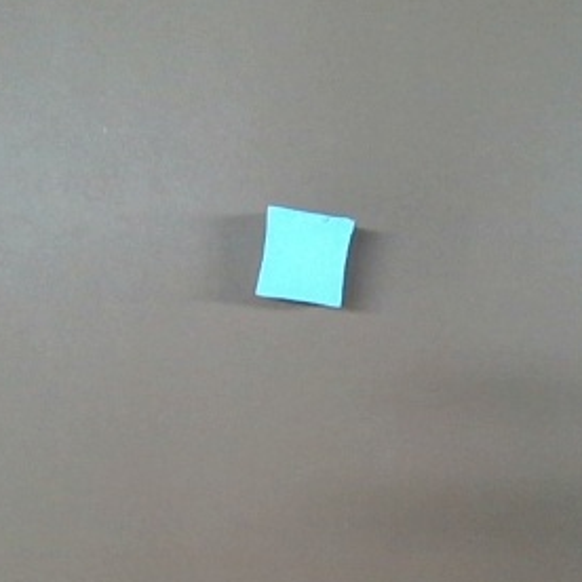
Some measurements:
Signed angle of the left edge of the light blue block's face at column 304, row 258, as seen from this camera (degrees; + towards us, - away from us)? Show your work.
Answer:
Normal (right, down, forward): (-0.02, 0.00, -1.00)
Result: 0
